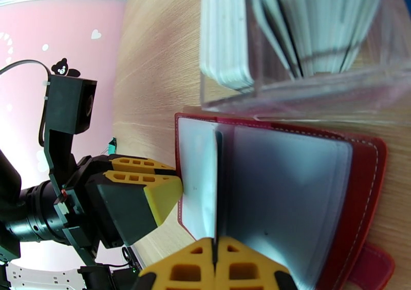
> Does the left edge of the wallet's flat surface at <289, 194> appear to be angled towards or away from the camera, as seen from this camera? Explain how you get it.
Normal (right, down, forward): (-0.85, 0.04, -0.52)
Result: Away.
